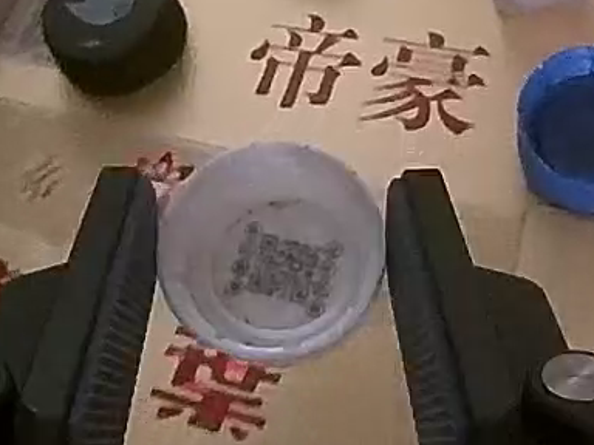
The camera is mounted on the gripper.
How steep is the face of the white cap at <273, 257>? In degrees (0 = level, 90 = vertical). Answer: 25 degrees
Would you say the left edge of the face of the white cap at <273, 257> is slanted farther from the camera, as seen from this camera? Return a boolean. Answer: true
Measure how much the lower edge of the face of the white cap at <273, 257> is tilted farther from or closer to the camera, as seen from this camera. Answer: 2 degrees farther from the camera
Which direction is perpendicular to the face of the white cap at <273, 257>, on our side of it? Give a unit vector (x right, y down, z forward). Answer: [-0.16, 0.00, -0.99]
